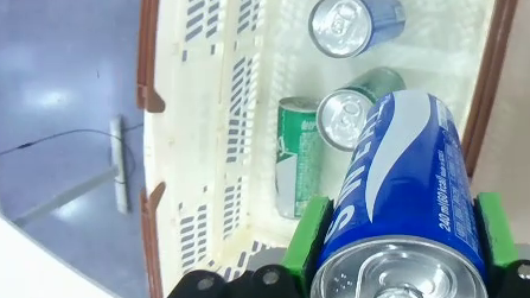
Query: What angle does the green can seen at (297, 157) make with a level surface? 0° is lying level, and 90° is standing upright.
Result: 1 deg
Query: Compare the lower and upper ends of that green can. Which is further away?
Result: lower
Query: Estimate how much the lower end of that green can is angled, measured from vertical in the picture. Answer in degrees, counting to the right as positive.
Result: -4
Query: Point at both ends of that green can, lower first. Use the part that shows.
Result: (293, 218) and (302, 97)
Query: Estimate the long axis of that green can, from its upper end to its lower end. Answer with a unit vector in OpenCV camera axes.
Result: (-0.05, 0.93, 0.37)
